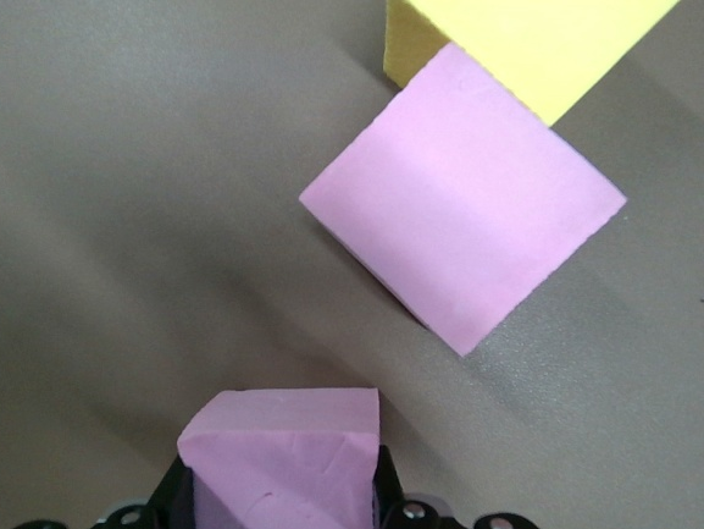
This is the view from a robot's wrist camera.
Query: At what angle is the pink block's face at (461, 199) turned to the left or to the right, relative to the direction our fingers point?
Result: to the left by 8°
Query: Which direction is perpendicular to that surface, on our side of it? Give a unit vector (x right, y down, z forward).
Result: [-0.05, -0.03, -1.00]
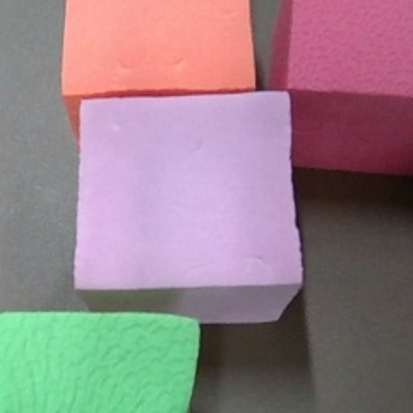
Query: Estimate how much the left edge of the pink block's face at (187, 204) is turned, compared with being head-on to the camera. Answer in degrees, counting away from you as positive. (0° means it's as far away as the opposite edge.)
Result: -1
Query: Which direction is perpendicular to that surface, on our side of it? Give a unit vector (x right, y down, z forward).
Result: [0.05, -0.32, -0.94]
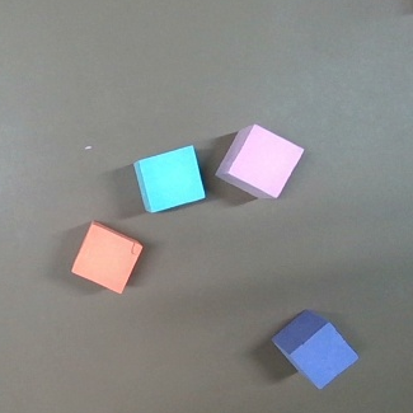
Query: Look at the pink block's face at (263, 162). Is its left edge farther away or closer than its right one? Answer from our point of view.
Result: closer
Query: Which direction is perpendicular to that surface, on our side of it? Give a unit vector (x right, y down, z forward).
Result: [0.21, 0.03, -0.98]
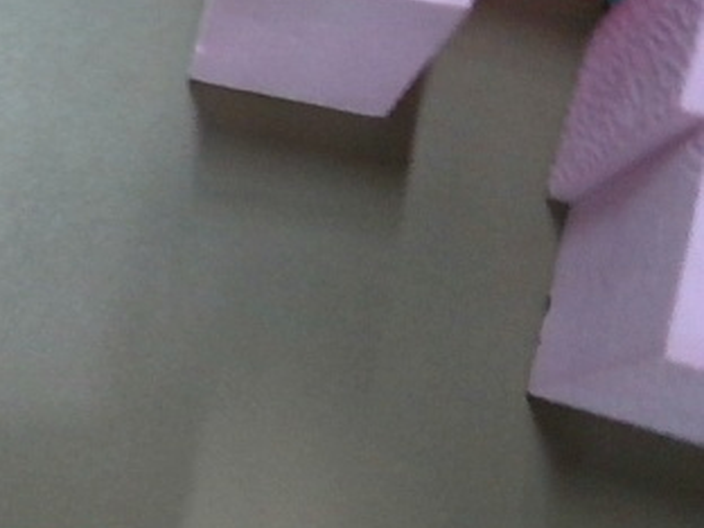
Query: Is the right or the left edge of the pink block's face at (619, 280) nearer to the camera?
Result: the right edge
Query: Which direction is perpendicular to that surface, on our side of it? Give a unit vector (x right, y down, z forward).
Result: [-0.93, -0.27, -0.25]
